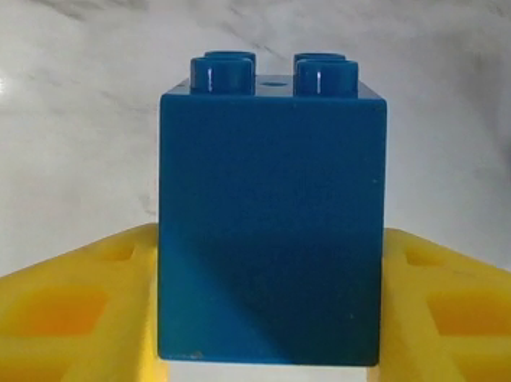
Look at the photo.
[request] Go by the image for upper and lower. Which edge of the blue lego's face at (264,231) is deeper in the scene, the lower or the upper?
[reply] The lower edge
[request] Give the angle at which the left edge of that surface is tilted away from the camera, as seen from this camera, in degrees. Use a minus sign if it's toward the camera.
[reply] -1
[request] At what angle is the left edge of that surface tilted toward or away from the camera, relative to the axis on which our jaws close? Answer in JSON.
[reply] {"direction": "toward", "degrees": 1}
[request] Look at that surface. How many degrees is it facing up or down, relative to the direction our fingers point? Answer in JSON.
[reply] {"direction": "up", "degrees": 24}
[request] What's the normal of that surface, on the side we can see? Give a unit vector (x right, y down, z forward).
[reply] x=-0.01, y=0.26, z=-0.96
